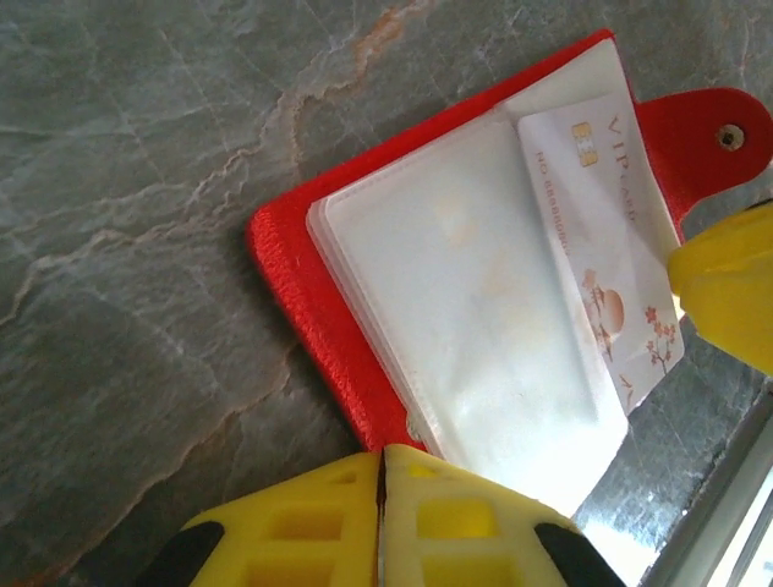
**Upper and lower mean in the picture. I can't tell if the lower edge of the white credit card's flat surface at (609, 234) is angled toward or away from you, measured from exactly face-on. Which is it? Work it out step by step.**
Normal (right, down, forward): (0.59, -0.10, -0.80)
Result: Toward me

